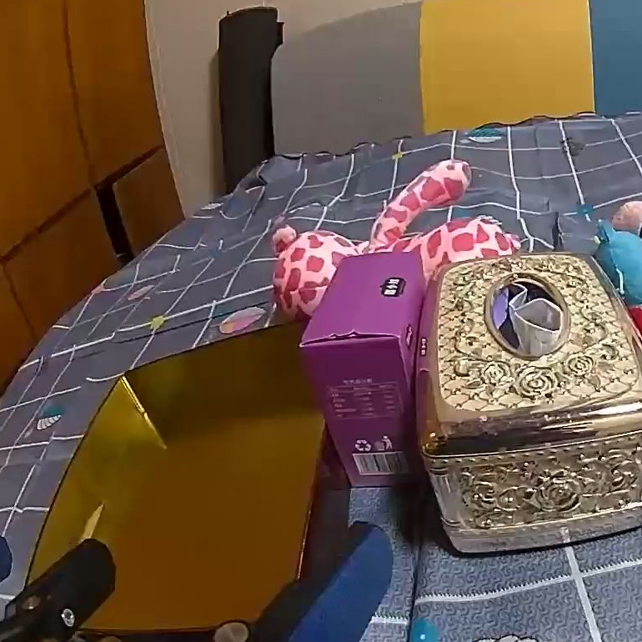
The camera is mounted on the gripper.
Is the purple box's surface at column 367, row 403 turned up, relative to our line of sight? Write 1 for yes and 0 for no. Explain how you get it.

Normal (right, down, forward): x=-0.25, y=0.52, z=-0.82
Result: 0

